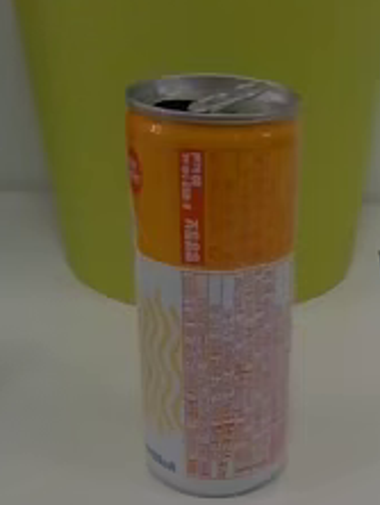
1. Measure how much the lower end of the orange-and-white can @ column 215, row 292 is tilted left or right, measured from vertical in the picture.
right by 1 degree
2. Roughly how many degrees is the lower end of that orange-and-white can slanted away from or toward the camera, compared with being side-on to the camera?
away from the camera by 26 degrees
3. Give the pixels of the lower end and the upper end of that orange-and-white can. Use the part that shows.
column 218, row 494 and column 213, row 75
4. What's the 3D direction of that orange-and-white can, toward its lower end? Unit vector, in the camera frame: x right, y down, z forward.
(0.01, 0.93, 0.38)
